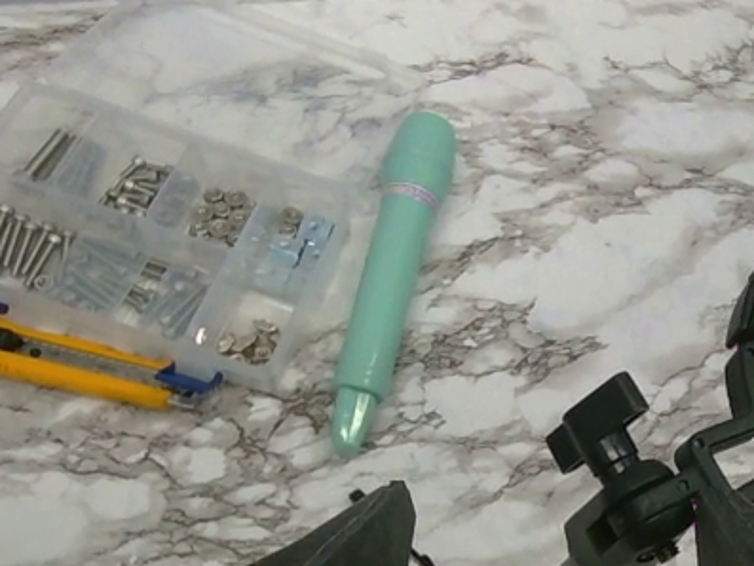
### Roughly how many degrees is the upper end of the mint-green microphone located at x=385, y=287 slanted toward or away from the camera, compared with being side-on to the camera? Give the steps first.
Ends: upper x=432, y=113; lower x=341, y=456
Axis, lower to upper (right, down, forward): x=0.25, y=-0.87, z=0.43
Result: 27° away

